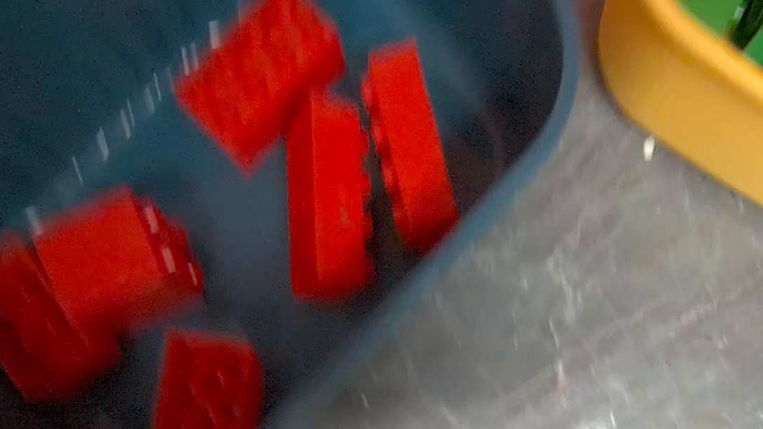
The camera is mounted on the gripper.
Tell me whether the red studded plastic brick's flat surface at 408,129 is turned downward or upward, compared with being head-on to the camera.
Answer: Up.
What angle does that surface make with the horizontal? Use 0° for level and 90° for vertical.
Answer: 2 degrees.
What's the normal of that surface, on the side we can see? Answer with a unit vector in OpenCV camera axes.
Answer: x=-0.14, y=-0.37, z=-0.92
